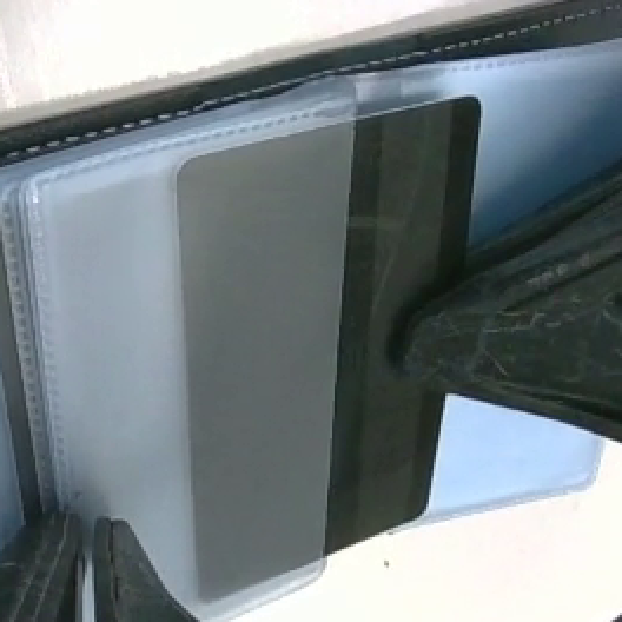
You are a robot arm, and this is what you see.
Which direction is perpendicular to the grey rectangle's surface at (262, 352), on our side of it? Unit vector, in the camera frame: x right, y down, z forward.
(0.59, 0.35, -0.72)
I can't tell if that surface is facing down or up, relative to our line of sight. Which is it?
Down.
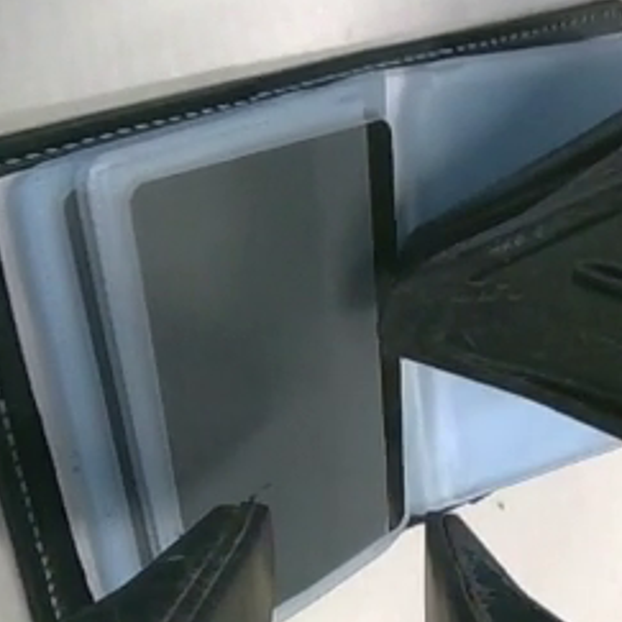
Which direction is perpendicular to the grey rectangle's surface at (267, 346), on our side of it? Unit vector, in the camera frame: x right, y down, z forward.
(0.61, 0.25, -0.75)
